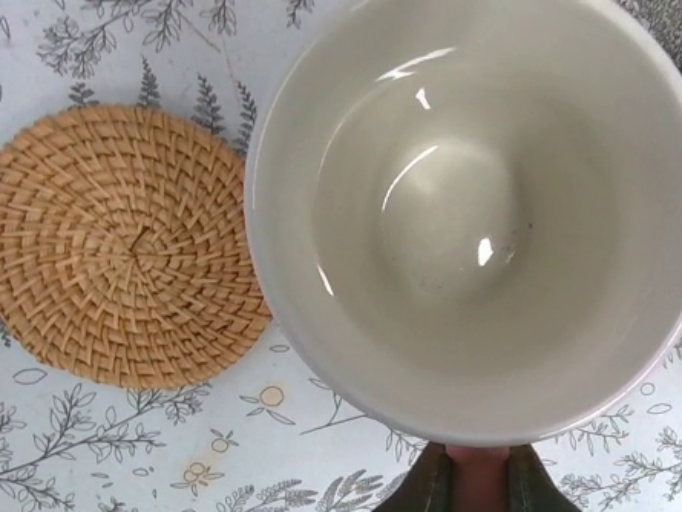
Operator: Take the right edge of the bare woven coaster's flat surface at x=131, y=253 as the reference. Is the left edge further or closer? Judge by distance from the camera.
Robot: further
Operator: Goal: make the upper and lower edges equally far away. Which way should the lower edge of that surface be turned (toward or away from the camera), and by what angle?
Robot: 0°
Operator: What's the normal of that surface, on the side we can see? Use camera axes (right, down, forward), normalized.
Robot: (-0.07, -0.01, -1.00)
